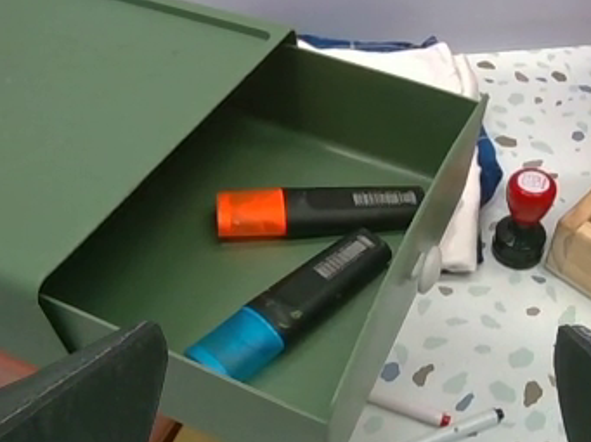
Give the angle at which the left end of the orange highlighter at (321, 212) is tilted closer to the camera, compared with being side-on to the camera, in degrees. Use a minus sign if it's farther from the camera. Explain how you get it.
Ends: left (216, 218); right (424, 207)
Axis, right to left (right, down, forward): (-0.99, 0.05, -0.09)
Result: 8
